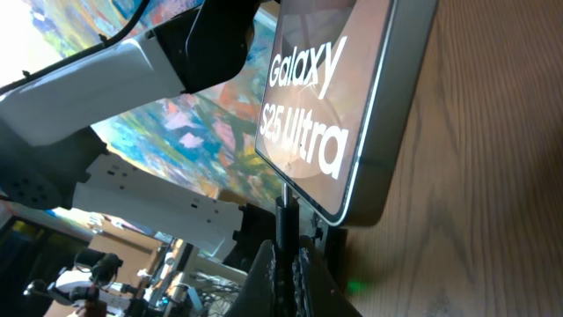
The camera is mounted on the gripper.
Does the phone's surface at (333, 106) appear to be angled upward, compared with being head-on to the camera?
yes
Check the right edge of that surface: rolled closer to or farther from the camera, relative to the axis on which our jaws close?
closer
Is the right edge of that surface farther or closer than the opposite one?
closer
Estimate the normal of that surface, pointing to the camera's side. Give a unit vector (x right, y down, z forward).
x=-0.94, y=-0.15, z=-0.32
